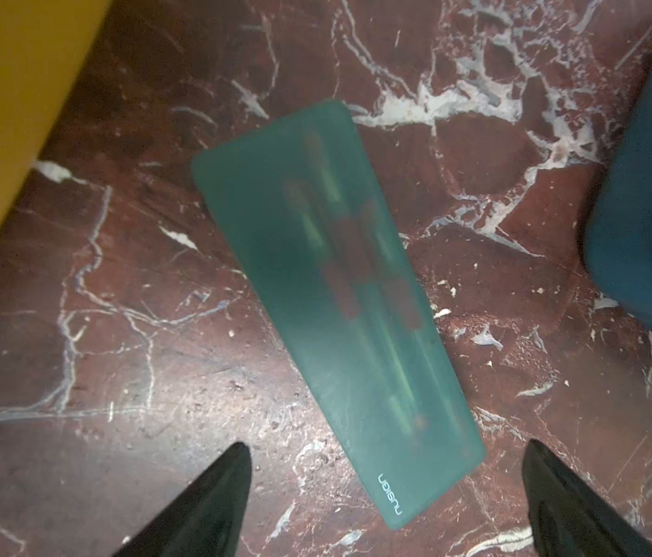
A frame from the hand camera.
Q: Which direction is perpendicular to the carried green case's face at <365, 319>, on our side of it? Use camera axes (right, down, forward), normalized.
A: (0.14, 0.13, -0.98)
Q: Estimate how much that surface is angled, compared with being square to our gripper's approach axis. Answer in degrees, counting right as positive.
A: 20
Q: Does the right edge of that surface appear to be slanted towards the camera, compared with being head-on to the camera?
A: No
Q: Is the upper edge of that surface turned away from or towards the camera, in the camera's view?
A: Towards
